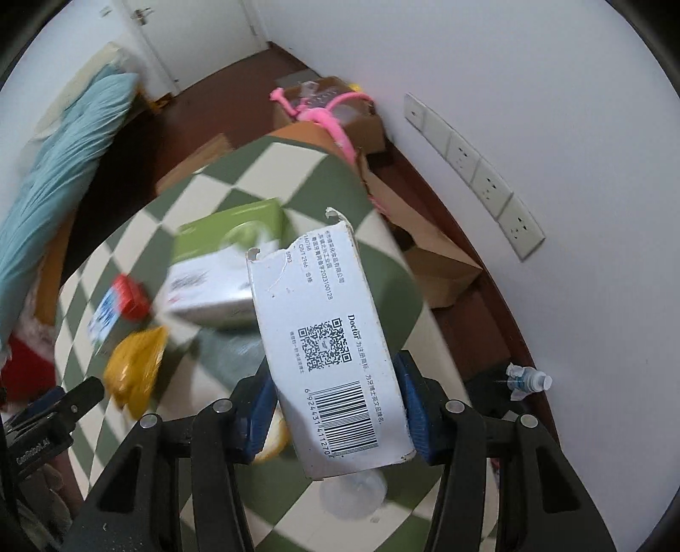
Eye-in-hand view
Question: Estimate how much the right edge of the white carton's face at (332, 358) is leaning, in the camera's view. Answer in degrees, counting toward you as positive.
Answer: 6

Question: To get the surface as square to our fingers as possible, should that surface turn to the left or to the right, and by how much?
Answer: turn it 6° to the right

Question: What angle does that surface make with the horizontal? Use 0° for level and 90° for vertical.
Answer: 6°

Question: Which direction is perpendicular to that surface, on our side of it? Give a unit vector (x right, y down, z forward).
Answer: (-0.08, -0.28, -0.96)

